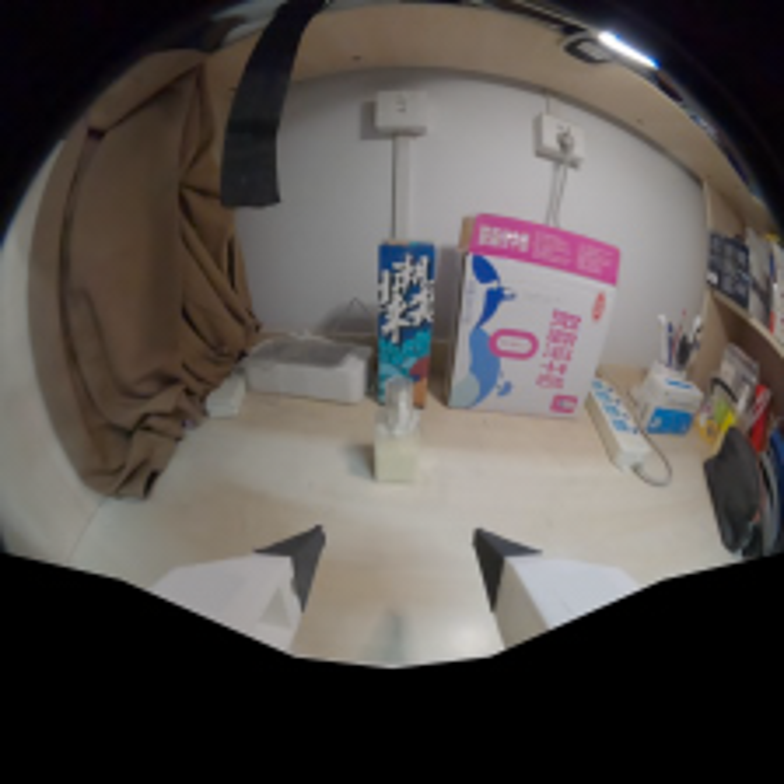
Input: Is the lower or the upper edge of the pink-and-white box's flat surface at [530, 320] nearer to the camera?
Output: Upper
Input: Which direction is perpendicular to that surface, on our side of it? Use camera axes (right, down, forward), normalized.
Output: [-0.15, 0.51, -0.85]
